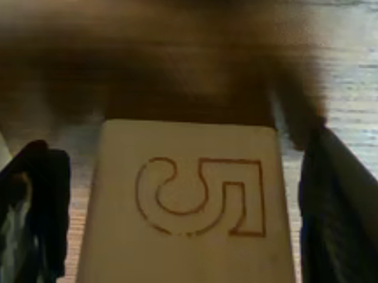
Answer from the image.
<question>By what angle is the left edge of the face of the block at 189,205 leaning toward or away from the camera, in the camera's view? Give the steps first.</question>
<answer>Normal (right, down, forward): (0.04, -0.56, -0.82)
Result: 2 degrees toward the camera</answer>
